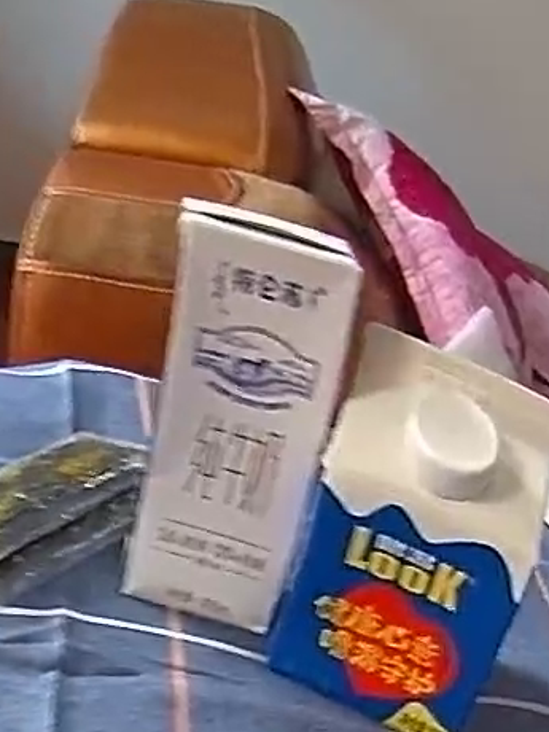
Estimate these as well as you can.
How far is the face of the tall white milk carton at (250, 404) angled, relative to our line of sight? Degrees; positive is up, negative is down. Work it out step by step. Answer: Normal (right, down, forward): (0.02, 0.30, -0.95)
Result: -20
